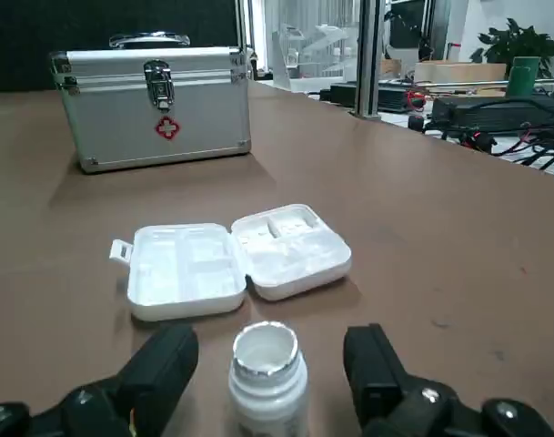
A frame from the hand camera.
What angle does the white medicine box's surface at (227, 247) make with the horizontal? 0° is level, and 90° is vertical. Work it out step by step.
Normal (right, down, forward): x=-0.04, y=-0.91, z=-0.42
Up: x=-0.04, y=-0.89, z=-0.45
Result: 2°
